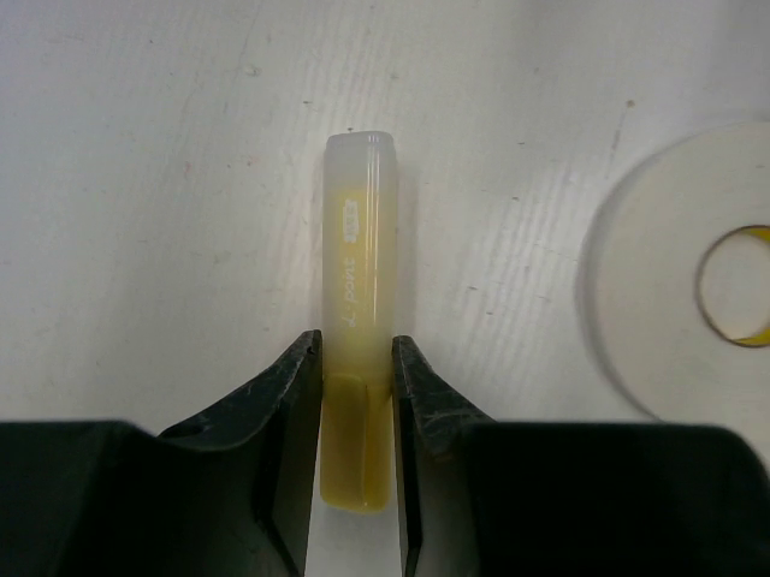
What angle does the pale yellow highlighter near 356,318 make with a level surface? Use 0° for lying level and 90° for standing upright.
4°.

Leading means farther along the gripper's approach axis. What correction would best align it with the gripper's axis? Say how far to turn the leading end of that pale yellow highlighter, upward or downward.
Turn it 37° down.

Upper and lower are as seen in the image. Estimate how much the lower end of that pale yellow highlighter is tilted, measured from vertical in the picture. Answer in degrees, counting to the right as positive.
-1

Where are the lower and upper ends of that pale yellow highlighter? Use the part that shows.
352,512 and 359,130

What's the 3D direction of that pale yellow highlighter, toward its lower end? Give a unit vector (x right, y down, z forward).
(-0.02, 1.00, -0.05)

